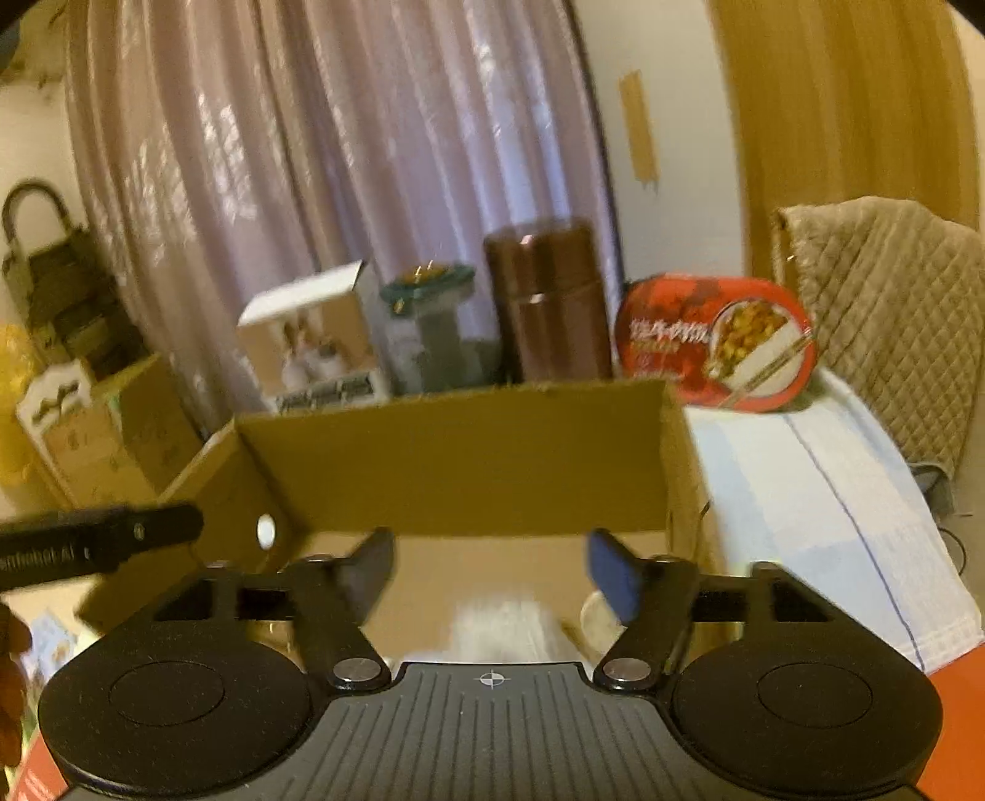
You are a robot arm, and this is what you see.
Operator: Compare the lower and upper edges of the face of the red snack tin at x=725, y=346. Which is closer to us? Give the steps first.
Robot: Normal (right, down, forward): [-0.53, 0.27, -0.81]
Result: Upper
